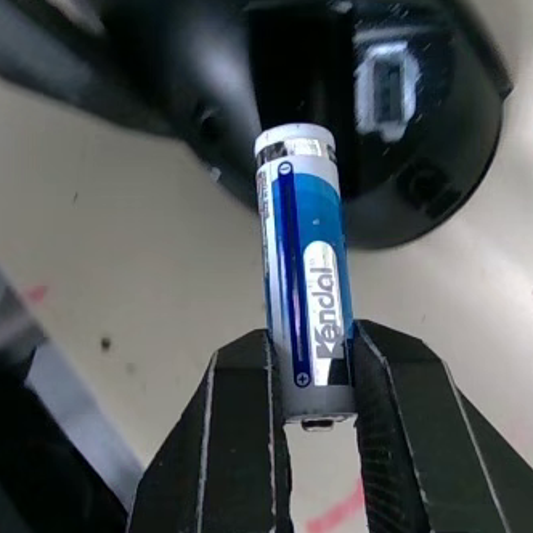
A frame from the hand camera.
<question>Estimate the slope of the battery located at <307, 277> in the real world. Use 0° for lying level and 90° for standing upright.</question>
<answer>21°</answer>
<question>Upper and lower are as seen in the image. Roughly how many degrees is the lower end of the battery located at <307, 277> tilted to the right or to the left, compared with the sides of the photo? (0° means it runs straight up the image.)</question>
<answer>6° right</answer>
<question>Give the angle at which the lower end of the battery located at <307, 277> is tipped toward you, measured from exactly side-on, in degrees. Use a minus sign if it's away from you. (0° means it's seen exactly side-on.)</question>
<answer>20</answer>
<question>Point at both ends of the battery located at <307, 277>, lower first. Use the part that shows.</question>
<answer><322, 427> and <291, 124></answer>
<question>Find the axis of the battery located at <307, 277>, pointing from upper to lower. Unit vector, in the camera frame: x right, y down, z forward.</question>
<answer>x=0.08, y=0.94, z=-0.34</answer>
